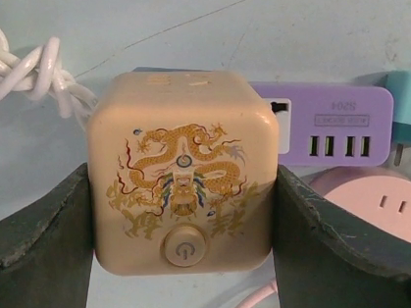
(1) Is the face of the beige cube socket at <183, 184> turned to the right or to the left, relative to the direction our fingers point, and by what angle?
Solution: 5 degrees to the right.
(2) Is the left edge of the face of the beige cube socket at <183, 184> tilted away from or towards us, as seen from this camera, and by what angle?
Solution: 3 degrees towards us.
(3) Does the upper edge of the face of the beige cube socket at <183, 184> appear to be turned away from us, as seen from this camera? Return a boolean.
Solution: False
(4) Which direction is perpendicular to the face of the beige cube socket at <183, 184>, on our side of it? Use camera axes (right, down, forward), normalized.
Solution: [0.10, 0.29, -0.95]
